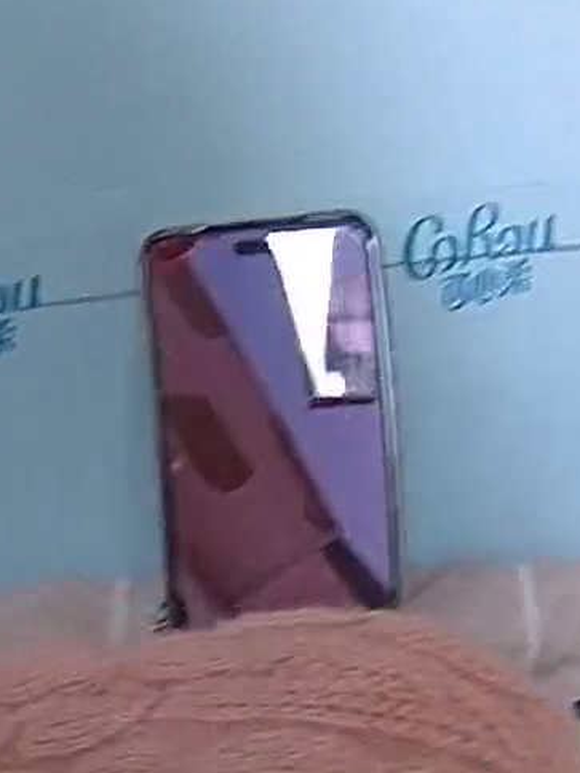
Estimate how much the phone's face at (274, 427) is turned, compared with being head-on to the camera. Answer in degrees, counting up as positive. 0
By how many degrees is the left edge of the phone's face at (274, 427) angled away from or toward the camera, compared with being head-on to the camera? Away by 4°
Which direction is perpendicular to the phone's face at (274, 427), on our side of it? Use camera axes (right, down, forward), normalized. (-0.06, -0.02, -1.00)
